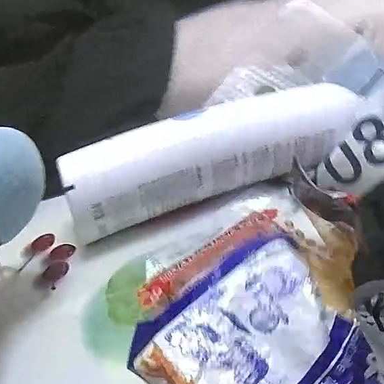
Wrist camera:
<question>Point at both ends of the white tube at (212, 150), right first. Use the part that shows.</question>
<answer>(364, 110) and (67, 207)</answer>
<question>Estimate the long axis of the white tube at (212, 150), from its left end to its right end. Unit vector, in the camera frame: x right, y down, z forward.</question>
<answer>x=0.93, y=-0.32, z=0.18</answer>
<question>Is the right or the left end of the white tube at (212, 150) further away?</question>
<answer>right</answer>
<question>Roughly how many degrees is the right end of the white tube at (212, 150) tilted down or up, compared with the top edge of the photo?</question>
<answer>up by 18 degrees</answer>
